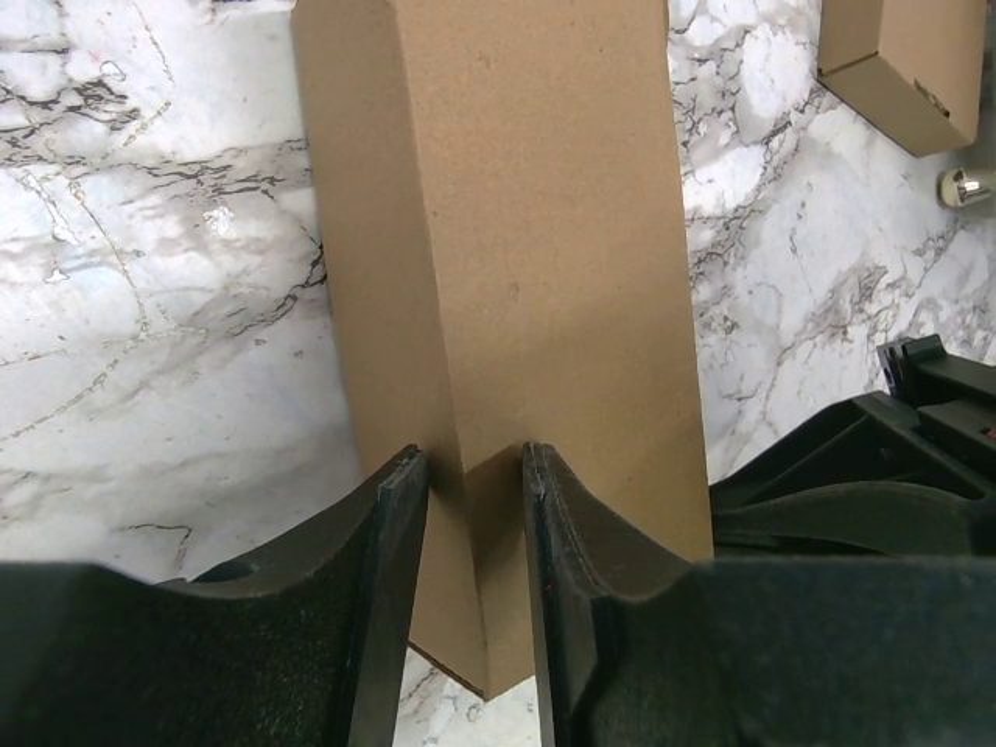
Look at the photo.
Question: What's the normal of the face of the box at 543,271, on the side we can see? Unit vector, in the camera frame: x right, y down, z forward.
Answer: [0.57, 0.02, -0.82]

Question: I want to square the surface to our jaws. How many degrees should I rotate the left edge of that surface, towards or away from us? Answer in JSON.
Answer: {"turn": "away", "degrees": 35}

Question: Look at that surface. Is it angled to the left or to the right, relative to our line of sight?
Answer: Right.

